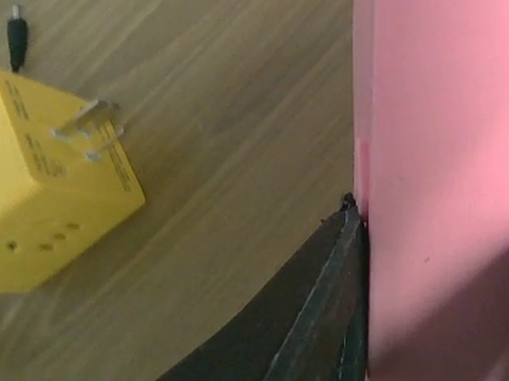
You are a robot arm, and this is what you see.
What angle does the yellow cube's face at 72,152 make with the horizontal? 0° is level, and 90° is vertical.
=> 90 deg.
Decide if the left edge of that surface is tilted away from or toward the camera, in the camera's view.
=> Toward.
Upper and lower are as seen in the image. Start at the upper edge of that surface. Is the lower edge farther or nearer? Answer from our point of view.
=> Nearer.
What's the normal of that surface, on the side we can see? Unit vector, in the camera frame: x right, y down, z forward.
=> (0.75, -0.58, -0.31)
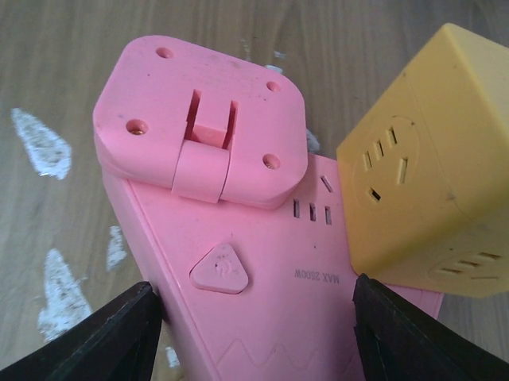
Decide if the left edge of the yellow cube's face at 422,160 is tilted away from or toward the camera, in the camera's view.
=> Away.
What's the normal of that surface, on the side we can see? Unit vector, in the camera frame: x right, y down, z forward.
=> (-0.95, -0.19, -0.25)
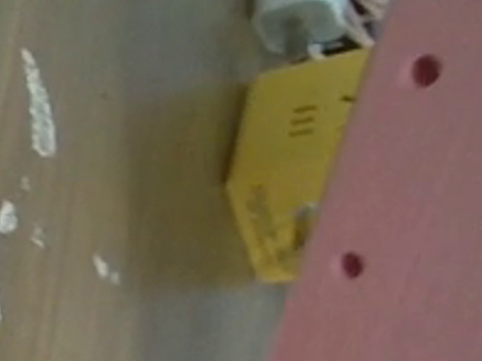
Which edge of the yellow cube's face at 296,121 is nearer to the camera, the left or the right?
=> Right.
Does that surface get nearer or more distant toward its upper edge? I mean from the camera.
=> More distant.
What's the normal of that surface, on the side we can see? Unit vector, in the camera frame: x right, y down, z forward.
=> (-0.29, -0.71, -0.64)
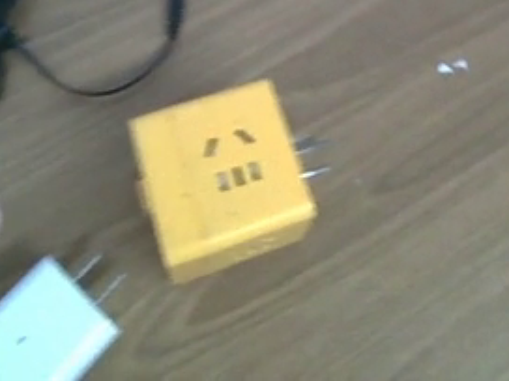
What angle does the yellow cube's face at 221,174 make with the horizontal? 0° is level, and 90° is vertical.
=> 0 deg.
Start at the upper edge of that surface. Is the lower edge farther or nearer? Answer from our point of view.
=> Nearer.
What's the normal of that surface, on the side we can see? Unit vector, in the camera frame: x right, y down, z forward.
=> (0.05, -0.23, -0.97)
